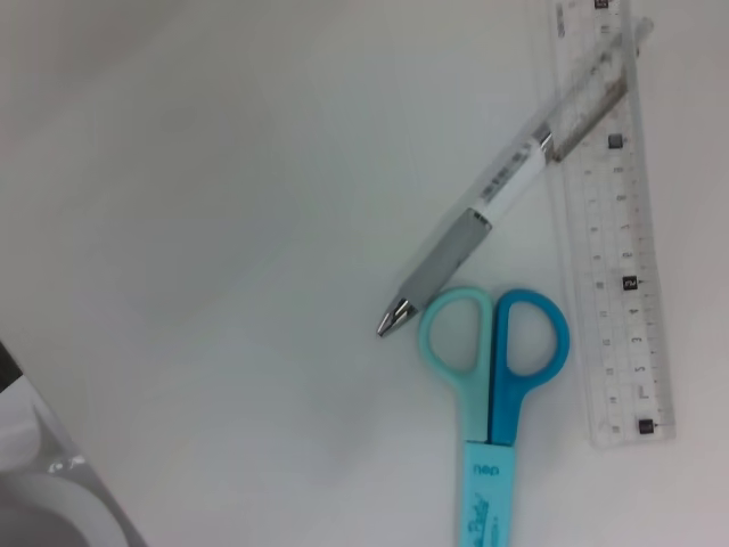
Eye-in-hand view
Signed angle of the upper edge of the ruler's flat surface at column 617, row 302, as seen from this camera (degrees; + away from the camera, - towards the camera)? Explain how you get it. Normal (right, down, forward): (-0.07, -0.11, -0.99)
Result: 4
